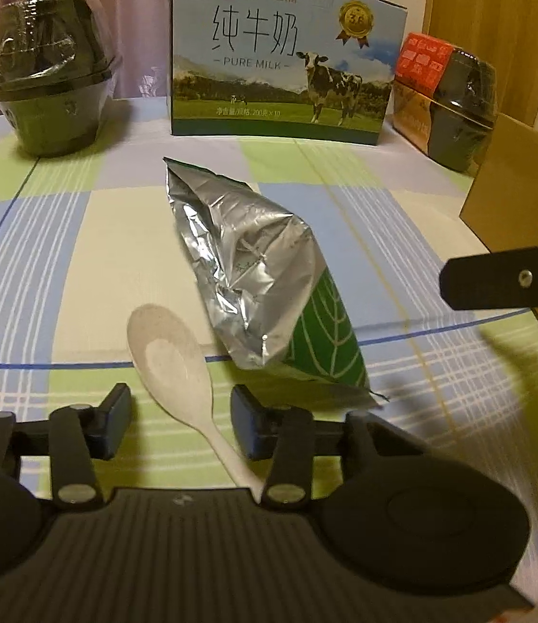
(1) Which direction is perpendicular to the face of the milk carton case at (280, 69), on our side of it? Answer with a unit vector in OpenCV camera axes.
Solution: (0.26, 0.76, -0.59)
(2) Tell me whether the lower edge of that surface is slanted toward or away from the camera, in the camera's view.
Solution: Away.
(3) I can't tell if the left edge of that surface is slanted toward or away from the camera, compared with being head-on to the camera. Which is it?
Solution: Toward.
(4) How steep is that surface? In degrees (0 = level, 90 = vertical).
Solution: 89°.
